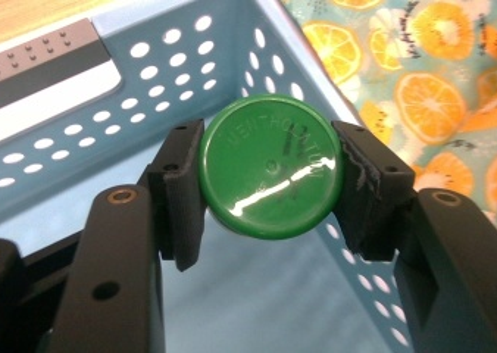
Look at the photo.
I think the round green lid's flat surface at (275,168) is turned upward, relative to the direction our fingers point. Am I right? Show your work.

Normal (right, down, forward): x=0.09, y=-0.16, z=-0.98
Fingers: x=-0.01, y=-0.30, z=0.95
Result: Yes.

